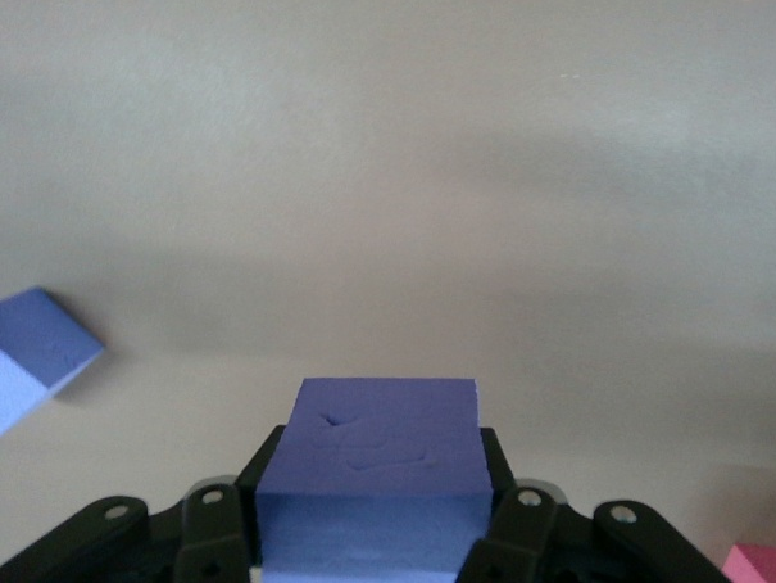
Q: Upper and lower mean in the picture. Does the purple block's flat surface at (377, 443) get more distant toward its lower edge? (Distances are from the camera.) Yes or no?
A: no
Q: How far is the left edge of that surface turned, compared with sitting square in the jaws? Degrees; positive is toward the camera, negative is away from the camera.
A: 3
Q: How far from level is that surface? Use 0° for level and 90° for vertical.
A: 89 degrees
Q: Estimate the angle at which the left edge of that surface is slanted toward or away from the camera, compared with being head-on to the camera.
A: 1 degree away from the camera
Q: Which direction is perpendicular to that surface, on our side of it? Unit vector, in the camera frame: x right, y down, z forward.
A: x=0.01, y=-0.95, z=-0.32
